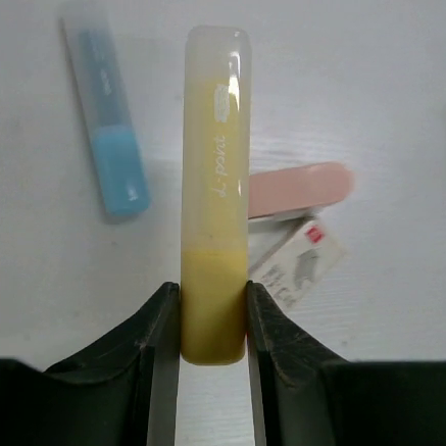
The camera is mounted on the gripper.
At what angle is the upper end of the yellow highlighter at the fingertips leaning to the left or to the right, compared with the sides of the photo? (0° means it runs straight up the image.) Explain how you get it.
Ends: upper (217, 26); lower (210, 363)
Result: 1° to the right
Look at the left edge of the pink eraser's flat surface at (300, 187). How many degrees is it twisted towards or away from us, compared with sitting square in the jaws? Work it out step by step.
Normal (right, down, forward): [-0.01, -0.10, -1.00]
Line between the fingertips: [1.00, -0.01, -0.03]
Result: 1° towards us
